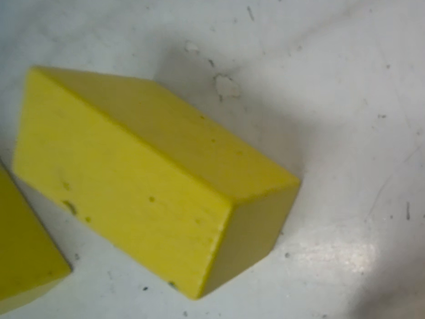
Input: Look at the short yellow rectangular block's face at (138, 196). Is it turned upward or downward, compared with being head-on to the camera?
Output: Downward
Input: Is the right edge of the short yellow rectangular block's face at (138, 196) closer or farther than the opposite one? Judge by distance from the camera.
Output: Closer
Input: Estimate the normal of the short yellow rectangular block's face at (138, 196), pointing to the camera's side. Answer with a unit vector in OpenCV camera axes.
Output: (-0.68, 0.12, -0.72)
